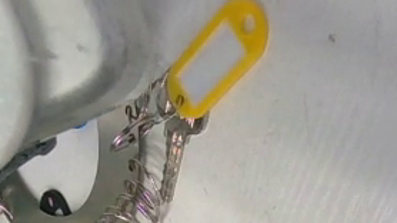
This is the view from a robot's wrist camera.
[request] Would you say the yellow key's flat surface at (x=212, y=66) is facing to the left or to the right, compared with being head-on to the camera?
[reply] To the left
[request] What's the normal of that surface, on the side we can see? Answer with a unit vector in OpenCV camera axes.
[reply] (-0.63, 0.04, -0.78)
